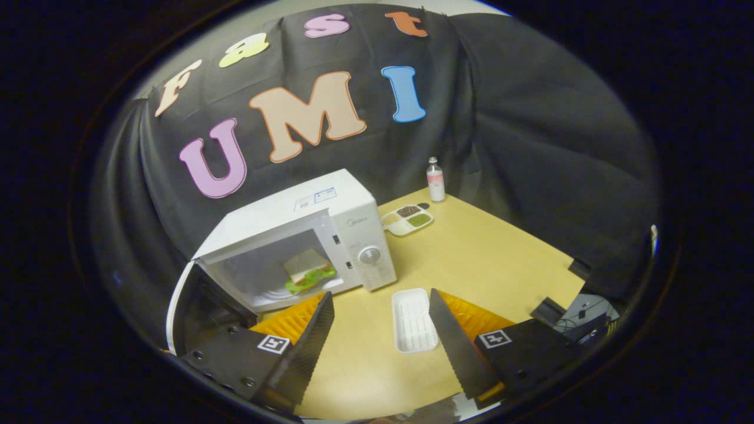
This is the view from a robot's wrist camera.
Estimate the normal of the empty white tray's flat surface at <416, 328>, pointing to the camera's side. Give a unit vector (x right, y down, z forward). [-0.23, -0.81, -0.54]
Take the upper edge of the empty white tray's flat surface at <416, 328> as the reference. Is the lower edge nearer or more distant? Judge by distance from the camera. nearer
